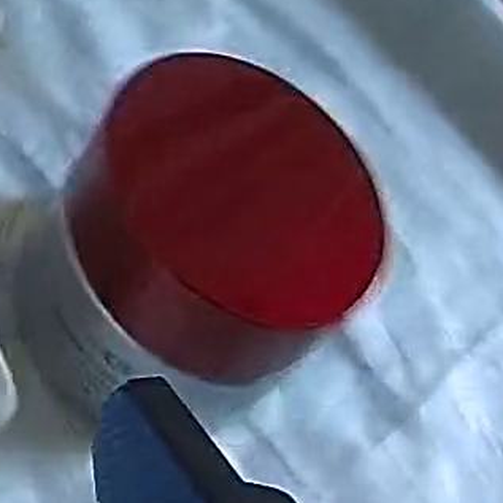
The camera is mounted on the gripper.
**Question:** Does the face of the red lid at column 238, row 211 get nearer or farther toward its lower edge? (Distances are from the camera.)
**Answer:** Nearer.

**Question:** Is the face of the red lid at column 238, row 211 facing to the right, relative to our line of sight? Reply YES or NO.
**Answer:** YES

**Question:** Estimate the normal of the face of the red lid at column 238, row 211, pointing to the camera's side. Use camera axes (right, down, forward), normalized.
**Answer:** x=0.48, y=-0.51, z=-0.72

